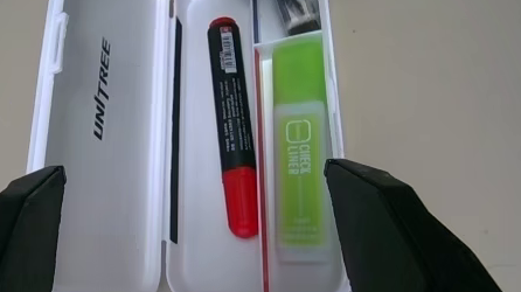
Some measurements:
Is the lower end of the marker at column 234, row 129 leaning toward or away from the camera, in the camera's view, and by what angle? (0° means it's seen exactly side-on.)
25° toward
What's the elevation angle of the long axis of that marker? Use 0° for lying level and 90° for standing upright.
1°
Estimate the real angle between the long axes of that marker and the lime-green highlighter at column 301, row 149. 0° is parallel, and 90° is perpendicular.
7°
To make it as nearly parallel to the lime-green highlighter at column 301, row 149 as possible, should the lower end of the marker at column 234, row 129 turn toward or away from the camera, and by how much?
turn it 3° away from the camera
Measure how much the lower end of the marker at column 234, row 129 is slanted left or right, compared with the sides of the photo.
6° right
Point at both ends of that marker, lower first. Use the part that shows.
column 244, row 237 and column 223, row 17
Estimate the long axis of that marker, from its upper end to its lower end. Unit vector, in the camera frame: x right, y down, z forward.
x=0.11, y=0.93, z=-0.36
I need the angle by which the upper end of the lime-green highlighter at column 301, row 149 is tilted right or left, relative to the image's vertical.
1° left
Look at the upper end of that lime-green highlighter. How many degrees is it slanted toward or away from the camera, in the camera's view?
19° away
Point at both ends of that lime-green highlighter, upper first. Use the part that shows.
column 299, row 35 and column 302, row 262
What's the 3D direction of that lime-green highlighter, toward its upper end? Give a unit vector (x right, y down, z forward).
x=0.01, y=-0.95, z=0.31
